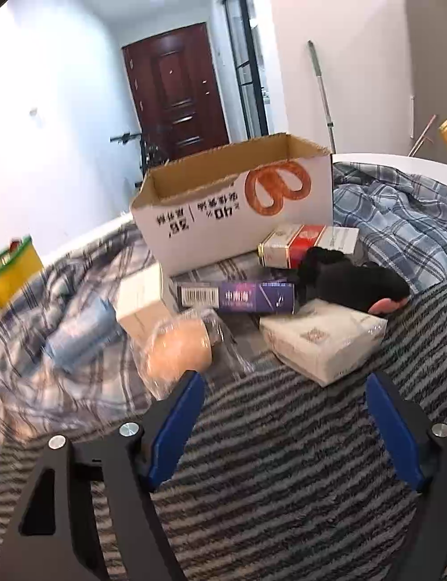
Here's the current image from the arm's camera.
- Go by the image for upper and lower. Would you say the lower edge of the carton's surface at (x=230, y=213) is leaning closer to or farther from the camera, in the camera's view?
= Farther
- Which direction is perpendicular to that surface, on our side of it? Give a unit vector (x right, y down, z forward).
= [0.11, 0.65, -0.76]
